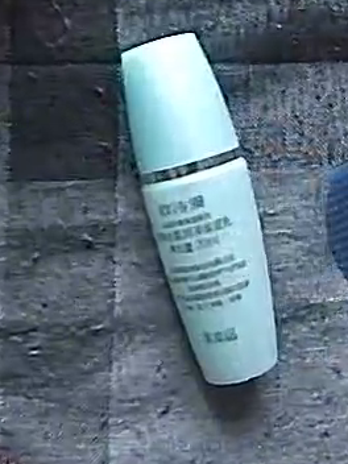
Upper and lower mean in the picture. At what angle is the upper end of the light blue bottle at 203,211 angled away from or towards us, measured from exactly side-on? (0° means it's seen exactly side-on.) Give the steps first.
Ends: upper 158,40; lower 244,381
Axis, lower to upper (right, down, forward): (-0.25, -0.97, -0.07)
Result: Towards by 4 degrees.
